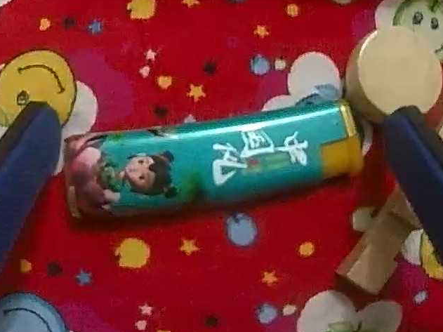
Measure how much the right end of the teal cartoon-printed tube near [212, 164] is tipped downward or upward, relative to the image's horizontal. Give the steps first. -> Ends: right [358, 129]; left [65, 185]
Result: upward by 11 degrees
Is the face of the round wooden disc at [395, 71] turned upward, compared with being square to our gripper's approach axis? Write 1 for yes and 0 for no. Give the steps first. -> Normal (right, down, forward): x=0.07, y=-0.05, z=-1.00
Fingers: x=-0.01, y=-0.63, z=0.78
Result: 1
